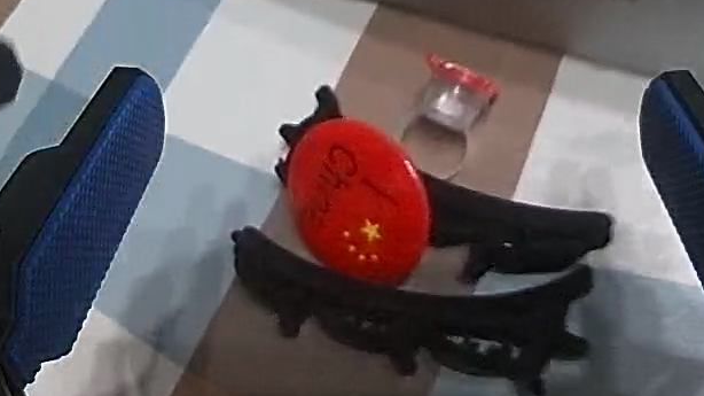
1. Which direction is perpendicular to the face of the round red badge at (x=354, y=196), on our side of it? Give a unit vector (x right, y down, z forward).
(-0.65, 0.19, -0.74)
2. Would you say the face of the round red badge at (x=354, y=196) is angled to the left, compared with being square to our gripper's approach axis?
yes
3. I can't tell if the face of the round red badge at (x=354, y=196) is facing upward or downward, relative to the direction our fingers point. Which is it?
upward
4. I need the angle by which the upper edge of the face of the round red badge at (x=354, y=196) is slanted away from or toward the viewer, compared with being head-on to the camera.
15° toward the viewer
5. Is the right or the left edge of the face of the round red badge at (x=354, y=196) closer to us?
the right edge
